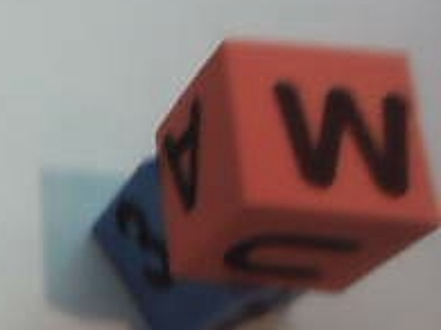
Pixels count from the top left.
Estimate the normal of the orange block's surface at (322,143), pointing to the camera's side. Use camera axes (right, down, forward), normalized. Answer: x=0.39, y=-0.44, z=-0.81
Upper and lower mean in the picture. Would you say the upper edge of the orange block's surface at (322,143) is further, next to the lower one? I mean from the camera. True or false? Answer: True.
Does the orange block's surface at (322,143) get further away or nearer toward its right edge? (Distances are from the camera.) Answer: Further away.
